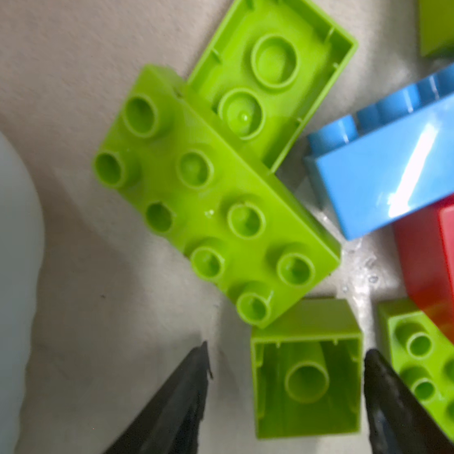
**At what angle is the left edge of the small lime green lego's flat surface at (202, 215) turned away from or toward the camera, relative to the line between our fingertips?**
Away from the camera by 7 degrees

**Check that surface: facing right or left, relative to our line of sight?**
Left

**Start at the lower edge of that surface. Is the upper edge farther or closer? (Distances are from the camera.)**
Closer

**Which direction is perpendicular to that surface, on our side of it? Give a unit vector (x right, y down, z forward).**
[-0.30, 0.34, -0.89]

